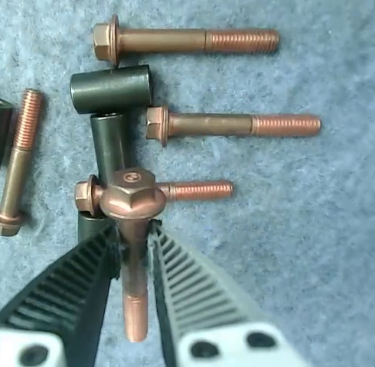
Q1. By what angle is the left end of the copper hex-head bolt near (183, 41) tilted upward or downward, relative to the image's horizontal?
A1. 0°

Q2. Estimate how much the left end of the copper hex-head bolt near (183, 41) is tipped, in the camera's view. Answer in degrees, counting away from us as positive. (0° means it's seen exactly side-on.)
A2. -6

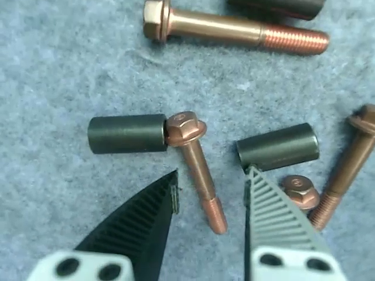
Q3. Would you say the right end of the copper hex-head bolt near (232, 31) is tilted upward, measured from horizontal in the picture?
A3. no

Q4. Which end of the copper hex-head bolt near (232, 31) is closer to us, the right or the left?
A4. the left end

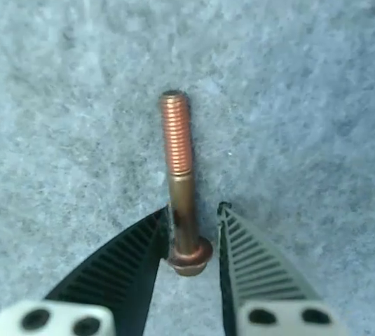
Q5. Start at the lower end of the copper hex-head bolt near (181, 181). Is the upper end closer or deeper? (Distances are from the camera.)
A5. closer

